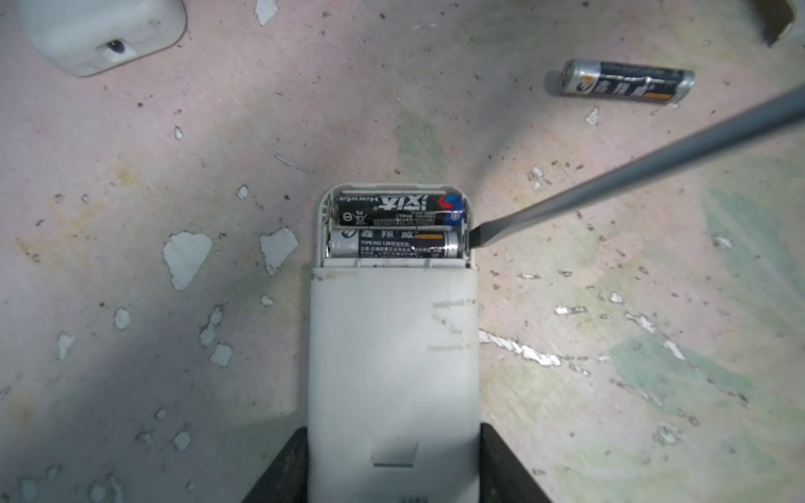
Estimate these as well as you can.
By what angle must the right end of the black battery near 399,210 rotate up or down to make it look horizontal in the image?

0°

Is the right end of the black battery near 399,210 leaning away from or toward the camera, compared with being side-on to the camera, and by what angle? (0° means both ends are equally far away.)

1° away

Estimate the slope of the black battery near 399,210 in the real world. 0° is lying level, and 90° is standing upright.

1°

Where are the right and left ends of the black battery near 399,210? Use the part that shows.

464,210 and 335,211

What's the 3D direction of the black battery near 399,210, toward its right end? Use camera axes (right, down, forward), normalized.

[1.00, 0.00, 0.03]

